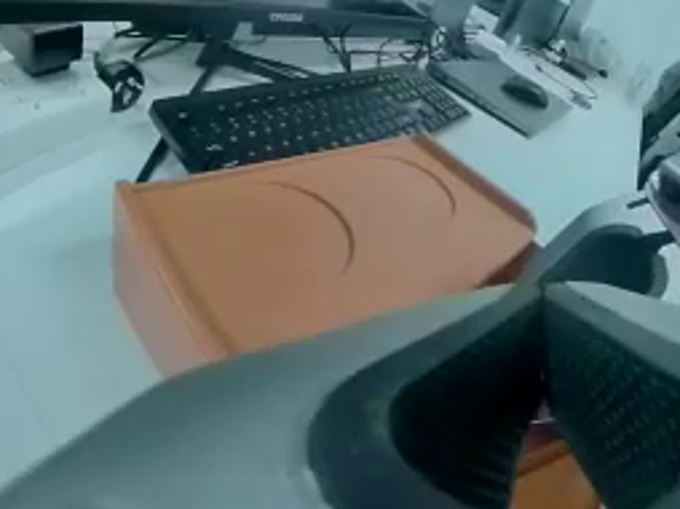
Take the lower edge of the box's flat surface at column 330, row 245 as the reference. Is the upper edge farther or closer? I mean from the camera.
farther
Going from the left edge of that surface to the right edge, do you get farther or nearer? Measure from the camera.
farther
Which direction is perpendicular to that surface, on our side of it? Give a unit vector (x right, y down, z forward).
(0.28, -0.65, -0.71)
